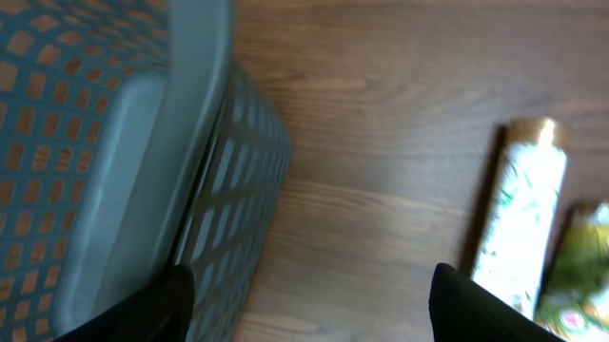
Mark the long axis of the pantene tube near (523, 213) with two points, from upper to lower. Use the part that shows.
(546, 118) and (500, 308)

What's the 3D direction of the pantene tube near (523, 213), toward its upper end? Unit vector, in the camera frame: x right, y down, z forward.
[0.20, -0.98, -0.04]

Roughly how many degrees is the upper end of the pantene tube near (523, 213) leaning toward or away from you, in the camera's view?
Toward by 2 degrees

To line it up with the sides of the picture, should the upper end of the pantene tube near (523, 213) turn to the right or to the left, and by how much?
Turn it left by 14 degrees

